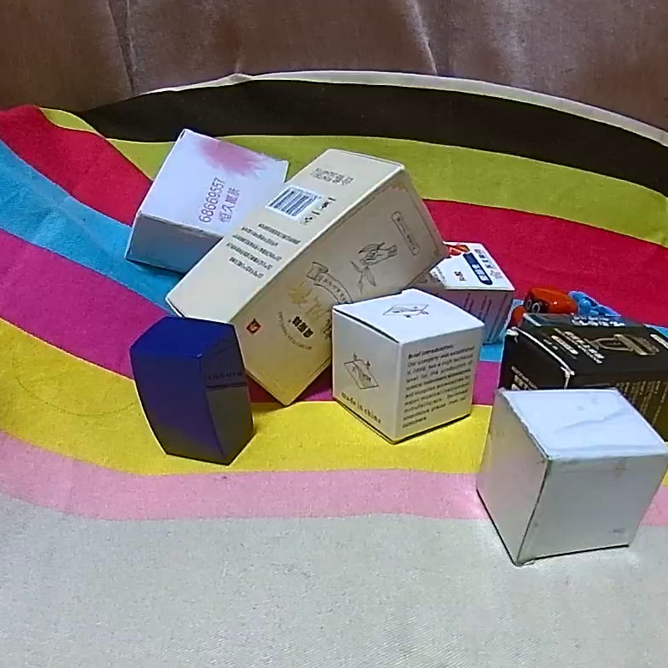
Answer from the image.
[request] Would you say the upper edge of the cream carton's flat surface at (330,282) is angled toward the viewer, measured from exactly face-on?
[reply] yes
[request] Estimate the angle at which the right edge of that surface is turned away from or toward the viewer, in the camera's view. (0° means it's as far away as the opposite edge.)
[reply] 31 degrees away from the viewer
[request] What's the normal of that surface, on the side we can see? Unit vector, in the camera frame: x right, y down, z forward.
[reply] x=0.51, y=0.33, z=-0.80
